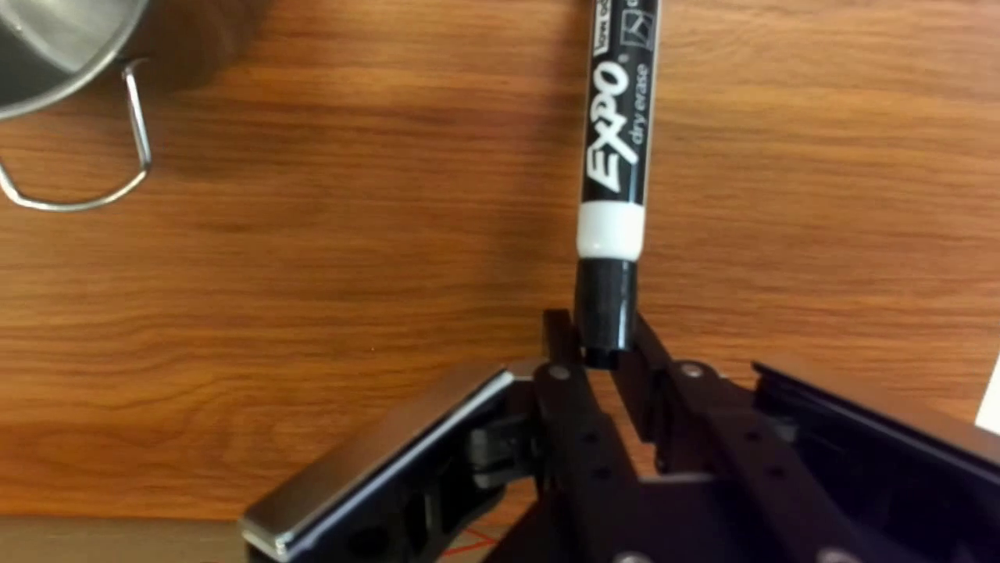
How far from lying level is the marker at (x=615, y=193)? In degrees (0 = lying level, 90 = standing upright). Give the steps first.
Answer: Ends: upper (x=633, y=0); lower (x=599, y=368)
Axis, lower to upper (right, down, forward): (0.08, -0.99, -0.07)
Up: (0.03, 0.32, -0.95)
Result: 14°
